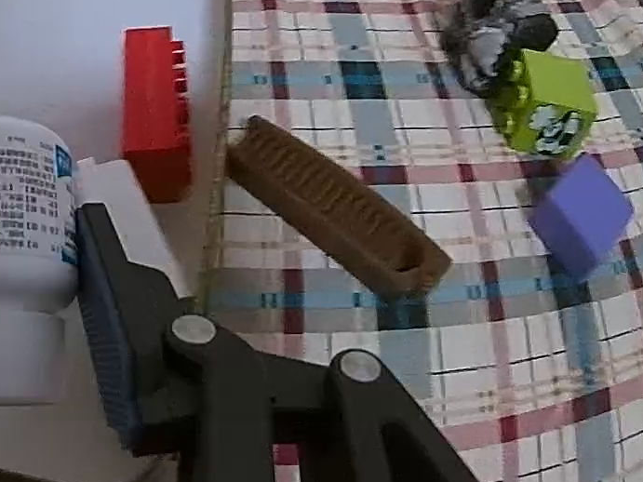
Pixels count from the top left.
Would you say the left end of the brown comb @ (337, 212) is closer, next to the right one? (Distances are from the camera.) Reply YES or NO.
NO
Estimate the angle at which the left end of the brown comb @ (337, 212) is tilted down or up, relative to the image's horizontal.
up by 37 degrees
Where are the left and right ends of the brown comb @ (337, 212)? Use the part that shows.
(236, 138) and (434, 288)
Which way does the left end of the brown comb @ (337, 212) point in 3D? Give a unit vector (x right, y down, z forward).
(-0.78, -0.60, 0.17)
